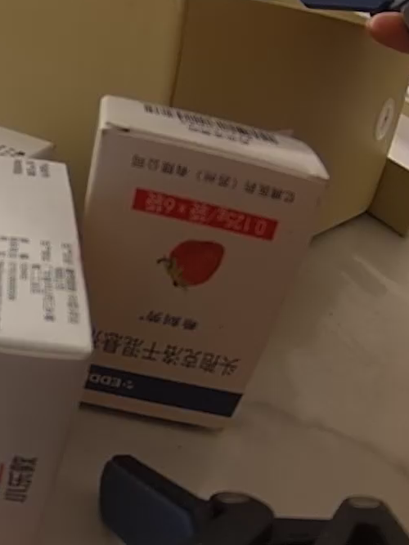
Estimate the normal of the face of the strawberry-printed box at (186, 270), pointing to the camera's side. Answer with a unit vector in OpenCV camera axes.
[0.10, 0.53, -0.84]
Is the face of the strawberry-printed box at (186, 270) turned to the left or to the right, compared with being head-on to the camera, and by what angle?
right by 5 deg
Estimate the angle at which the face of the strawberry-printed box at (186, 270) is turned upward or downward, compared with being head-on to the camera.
down by 32 deg
